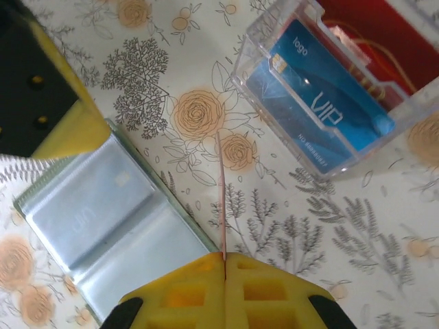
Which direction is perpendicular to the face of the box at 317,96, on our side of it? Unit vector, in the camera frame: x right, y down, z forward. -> (-0.63, 0.34, -0.70)
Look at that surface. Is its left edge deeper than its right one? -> Yes
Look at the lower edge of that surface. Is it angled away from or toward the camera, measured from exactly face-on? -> Away from the camera
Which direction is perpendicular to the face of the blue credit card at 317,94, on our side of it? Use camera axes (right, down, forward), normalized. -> (-0.63, 0.34, -0.70)
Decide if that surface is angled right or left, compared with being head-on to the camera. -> Left
